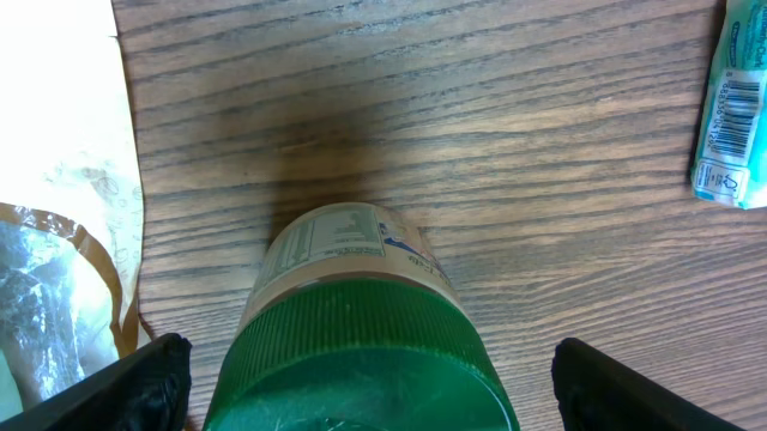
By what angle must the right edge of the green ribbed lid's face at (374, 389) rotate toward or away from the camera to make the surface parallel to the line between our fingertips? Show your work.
Normal (right, down, forward): x=0.12, y=0.13, z=-0.98
Line between the fingertips: x=1.00, y=0.01, z=0.00
Result: turn it 7° toward the camera
